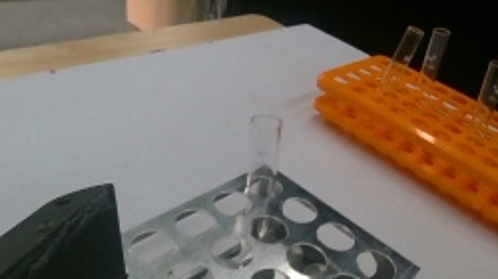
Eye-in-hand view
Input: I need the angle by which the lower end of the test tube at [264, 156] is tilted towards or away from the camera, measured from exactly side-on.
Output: 42° away
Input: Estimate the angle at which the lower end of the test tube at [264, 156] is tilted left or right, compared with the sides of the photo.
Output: 4° left
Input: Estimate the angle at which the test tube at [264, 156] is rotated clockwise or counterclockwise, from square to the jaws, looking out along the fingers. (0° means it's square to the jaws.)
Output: 6° clockwise
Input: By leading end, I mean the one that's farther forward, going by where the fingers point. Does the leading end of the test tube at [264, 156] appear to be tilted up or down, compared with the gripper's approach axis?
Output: down
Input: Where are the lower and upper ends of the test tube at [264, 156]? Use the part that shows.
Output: [261, 196] and [267, 115]
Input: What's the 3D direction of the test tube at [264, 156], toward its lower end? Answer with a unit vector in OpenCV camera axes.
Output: x=-0.03, y=0.77, z=0.64
